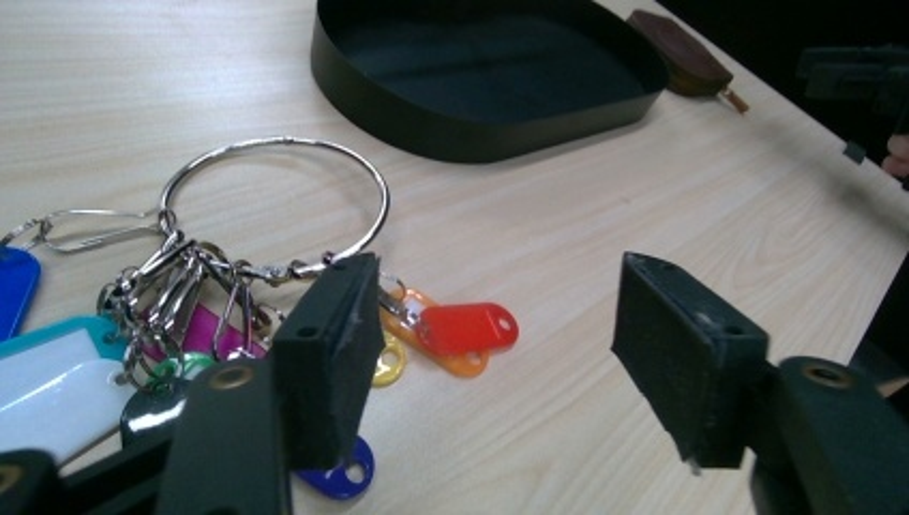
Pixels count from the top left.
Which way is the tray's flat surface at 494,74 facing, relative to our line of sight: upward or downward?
up
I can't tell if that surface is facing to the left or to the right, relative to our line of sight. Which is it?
right
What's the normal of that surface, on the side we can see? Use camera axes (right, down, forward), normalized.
x=0.32, y=-0.58, z=-0.75
